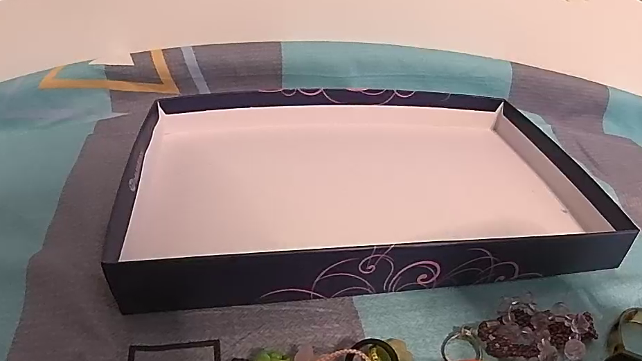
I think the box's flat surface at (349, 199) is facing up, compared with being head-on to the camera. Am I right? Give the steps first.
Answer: Normal (right, down, forward): [0.07, -0.83, -0.55]
Result: yes
